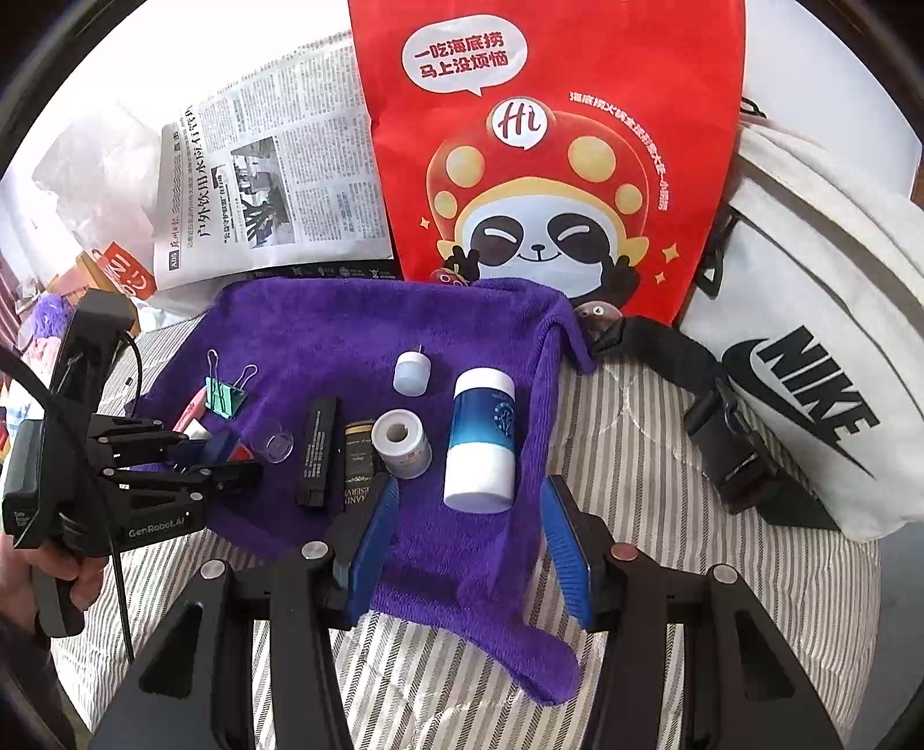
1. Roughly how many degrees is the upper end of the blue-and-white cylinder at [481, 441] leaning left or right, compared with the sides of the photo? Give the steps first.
Ends: upper [487, 367]; lower [476, 514]
Result: 4 degrees right
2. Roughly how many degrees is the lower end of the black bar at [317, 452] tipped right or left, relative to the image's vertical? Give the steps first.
Ends: lower [312, 508]; upper [324, 396]
Result: 6 degrees left
